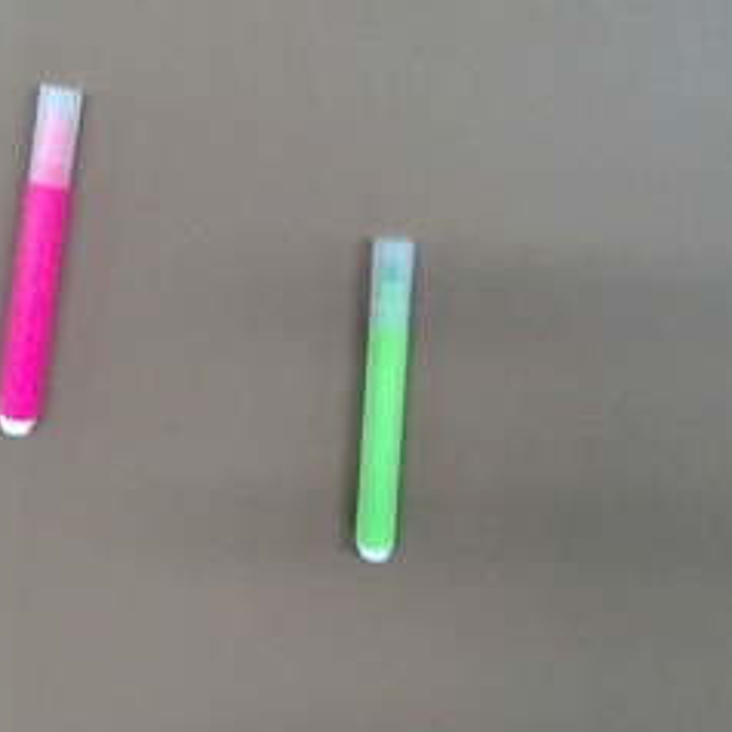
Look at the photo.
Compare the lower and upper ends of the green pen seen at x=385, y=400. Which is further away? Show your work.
Ends: upper x=394, y=238; lower x=375, y=561
Axis, lower to upper (right, down, forward): (0.05, -0.97, -0.22)
Result: lower
